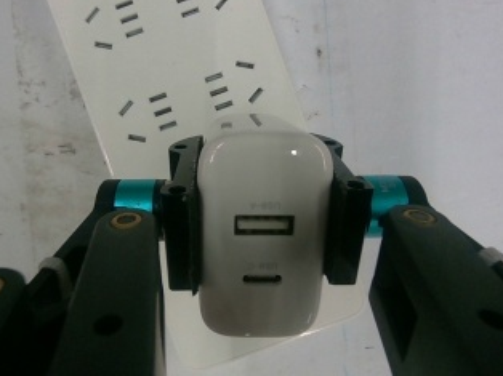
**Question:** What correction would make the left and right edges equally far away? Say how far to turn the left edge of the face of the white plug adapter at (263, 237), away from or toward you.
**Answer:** turn it 6° away from me

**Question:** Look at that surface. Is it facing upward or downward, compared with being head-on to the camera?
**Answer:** downward

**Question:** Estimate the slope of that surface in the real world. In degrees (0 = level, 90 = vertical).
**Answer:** 13°

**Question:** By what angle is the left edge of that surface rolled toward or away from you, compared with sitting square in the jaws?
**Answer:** 1° away from me

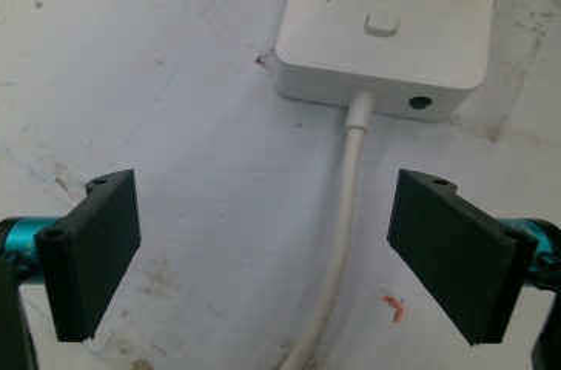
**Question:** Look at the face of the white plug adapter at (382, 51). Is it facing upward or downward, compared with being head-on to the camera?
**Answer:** upward

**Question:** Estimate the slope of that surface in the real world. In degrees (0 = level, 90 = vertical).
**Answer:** 0°

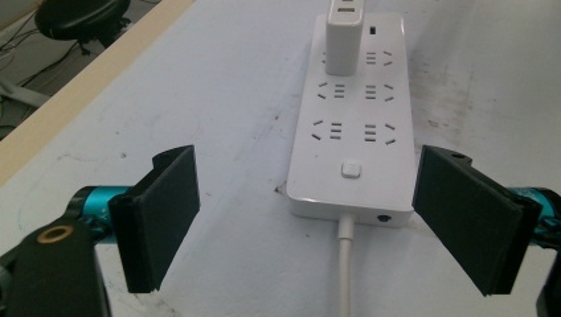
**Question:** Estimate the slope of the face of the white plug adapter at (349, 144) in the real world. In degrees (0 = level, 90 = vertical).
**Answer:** 0°

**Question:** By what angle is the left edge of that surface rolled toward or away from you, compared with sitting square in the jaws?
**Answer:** 7° away from me

